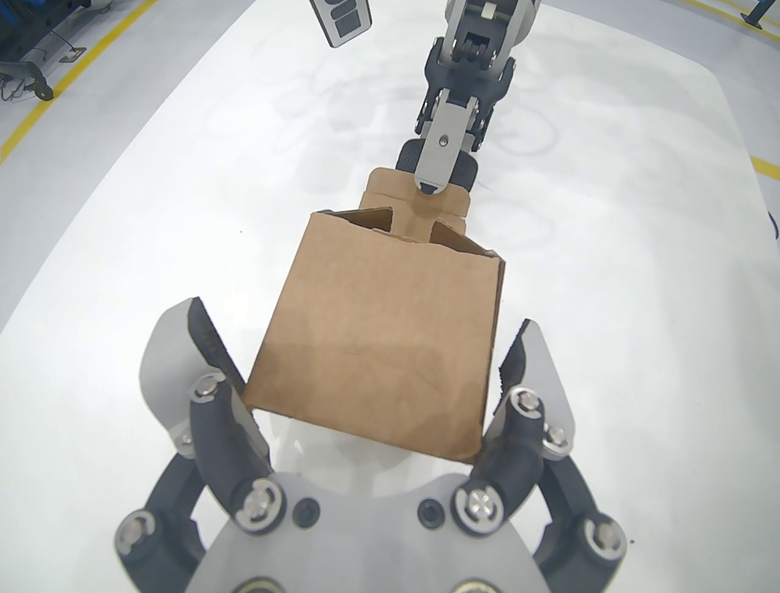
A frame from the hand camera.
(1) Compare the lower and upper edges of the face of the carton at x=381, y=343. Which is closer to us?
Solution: lower
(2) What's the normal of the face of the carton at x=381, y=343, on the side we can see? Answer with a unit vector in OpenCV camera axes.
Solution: x=0.11, y=-0.39, z=-0.92
